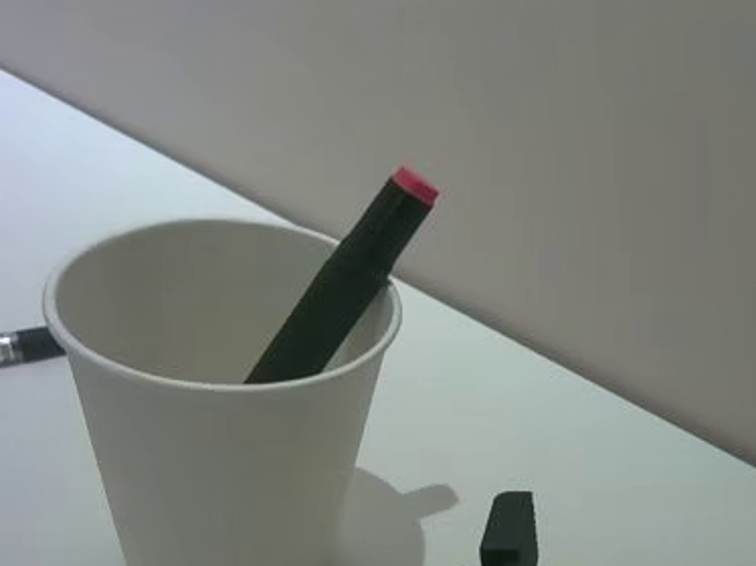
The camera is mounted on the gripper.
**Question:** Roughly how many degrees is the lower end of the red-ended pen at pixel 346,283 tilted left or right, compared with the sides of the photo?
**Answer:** Left by 34°.

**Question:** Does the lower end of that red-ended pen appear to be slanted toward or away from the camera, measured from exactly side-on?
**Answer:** Away.

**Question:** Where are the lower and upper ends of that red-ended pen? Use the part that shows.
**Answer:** 271,396 and 419,175

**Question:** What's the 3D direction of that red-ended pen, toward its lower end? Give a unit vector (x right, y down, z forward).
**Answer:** (-0.53, 0.82, 0.22)

